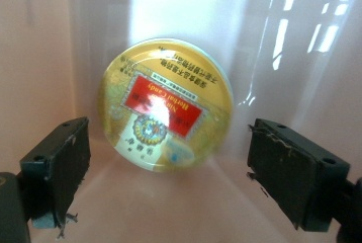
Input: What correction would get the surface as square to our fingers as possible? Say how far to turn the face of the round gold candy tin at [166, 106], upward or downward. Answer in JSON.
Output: {"turn": "up", "degrees": 2}
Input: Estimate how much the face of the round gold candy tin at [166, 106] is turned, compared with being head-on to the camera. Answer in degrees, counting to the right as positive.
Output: -4
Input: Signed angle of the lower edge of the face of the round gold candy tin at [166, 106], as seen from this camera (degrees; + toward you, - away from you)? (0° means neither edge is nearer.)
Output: -16
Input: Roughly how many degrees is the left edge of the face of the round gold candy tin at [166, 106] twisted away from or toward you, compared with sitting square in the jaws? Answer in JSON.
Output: {"direction": "away", "degrees": 9}
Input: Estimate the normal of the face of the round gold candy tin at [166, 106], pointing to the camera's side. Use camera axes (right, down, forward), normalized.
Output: x=-0.01, y=0.34, z=-0.94
